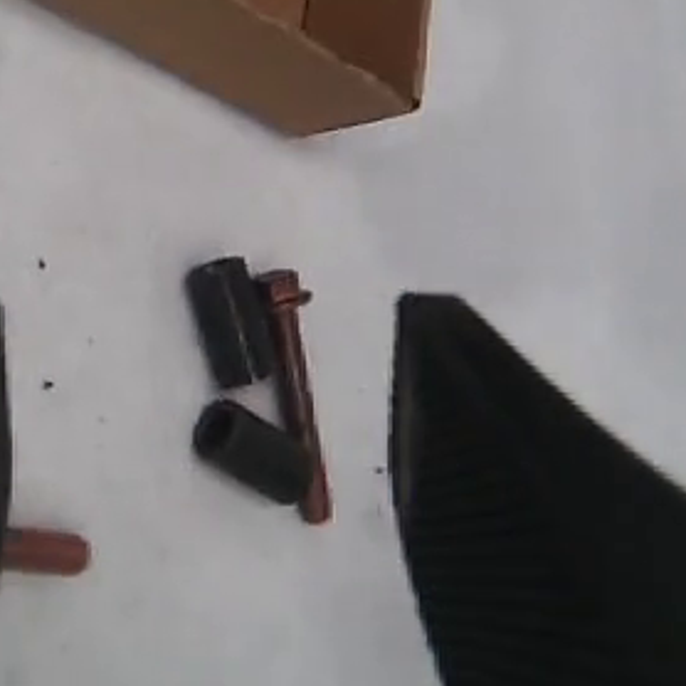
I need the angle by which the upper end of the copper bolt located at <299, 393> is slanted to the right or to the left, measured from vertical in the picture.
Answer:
11 deg to the left.
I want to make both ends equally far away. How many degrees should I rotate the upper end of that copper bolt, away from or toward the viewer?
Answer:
Turn it 16 deg away from the viewer.
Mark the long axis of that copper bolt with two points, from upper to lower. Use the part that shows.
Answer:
<274, 271> and <324, 523>
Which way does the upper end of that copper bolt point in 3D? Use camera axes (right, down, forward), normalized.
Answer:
x=-0.18, y=-0.95, z=-0.24
